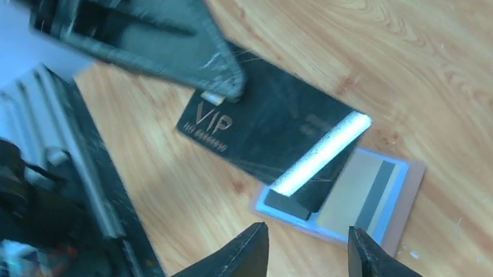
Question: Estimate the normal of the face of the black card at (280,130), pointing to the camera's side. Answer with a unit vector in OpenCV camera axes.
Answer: (-0.33, -0.17, -0.93)

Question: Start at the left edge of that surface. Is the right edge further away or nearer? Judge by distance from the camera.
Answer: nearer

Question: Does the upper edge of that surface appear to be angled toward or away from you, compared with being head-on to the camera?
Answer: away

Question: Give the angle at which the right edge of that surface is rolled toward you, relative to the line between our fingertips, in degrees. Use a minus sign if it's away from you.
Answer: 7

